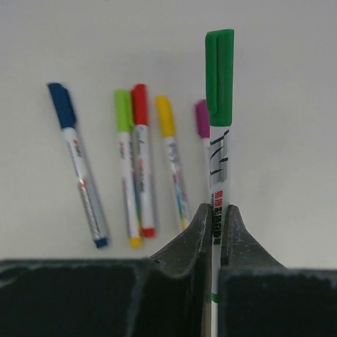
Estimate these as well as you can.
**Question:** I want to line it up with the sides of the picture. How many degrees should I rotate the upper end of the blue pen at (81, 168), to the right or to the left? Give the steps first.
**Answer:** Ends: upper (57, 82); lower (104, 246)
Result: Turn it to the right by 16 degrees.

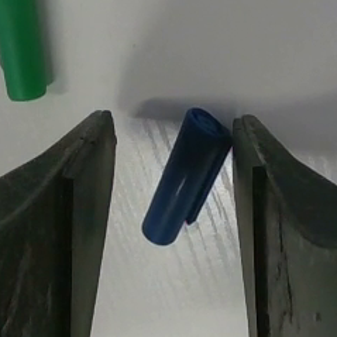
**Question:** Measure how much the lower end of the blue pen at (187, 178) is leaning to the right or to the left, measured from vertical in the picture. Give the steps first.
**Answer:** Ends: lower (154, 243); upper (217, 116)
Result: To the left by 26 degrees.

